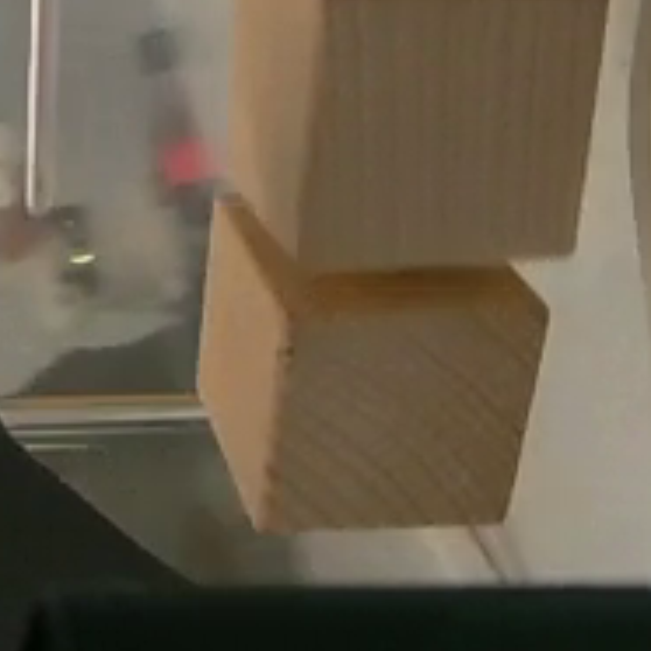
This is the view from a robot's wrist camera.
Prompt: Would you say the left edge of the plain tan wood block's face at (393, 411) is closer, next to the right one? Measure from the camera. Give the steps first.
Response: Normal (right, down, forward): [0.27, 0.53, -0.81]
Result: yes

